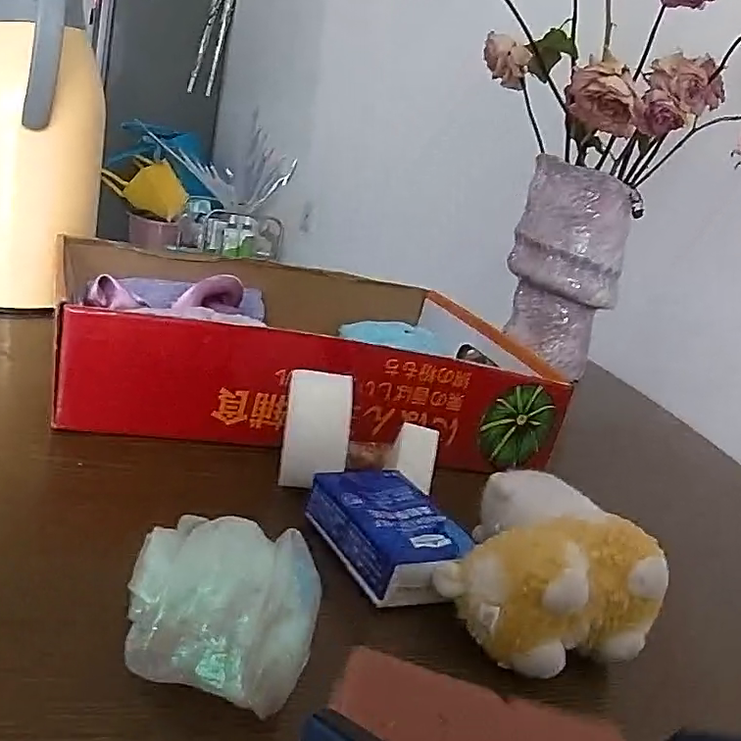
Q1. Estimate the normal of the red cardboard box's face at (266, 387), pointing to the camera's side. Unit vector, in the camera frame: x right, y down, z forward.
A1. x=0.36, y=0.40, z=-0.84

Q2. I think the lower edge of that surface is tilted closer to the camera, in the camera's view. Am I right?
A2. No

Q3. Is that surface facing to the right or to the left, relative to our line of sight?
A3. To the right

